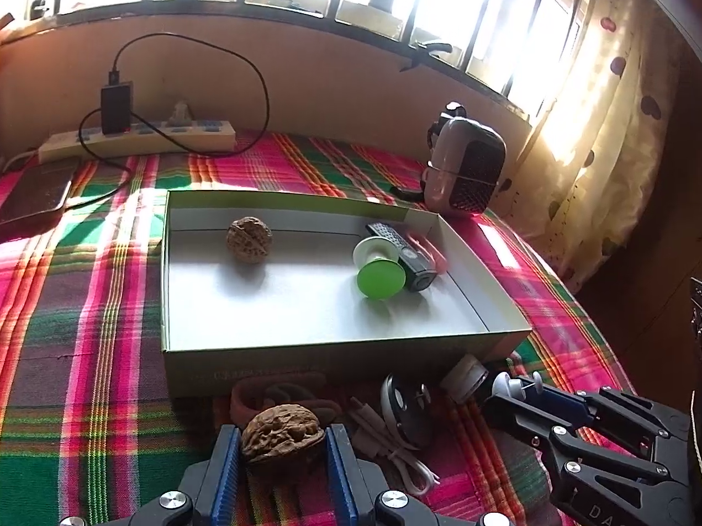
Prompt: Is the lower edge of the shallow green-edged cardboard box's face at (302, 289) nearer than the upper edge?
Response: Yes.

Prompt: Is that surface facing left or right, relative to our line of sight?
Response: Right.

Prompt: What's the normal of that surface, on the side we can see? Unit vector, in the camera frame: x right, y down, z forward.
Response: (0.32, -0.78, -0.54)

